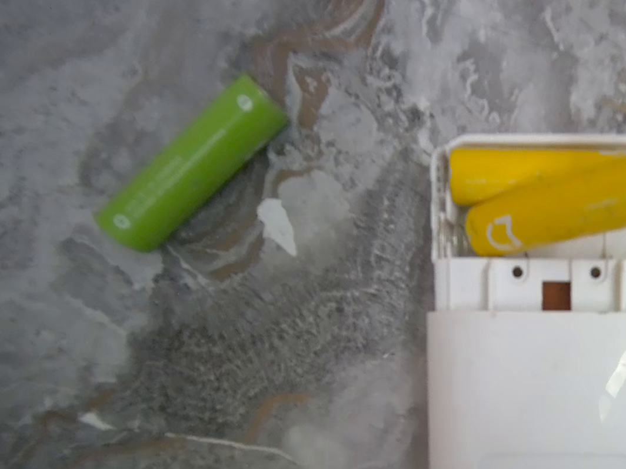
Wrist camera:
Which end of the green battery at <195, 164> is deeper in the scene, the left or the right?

left

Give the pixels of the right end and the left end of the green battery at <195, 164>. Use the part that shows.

<268, 95> and <116, 240>

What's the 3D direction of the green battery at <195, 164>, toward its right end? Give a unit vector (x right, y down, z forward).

(0.69, -0.68, -0.26)

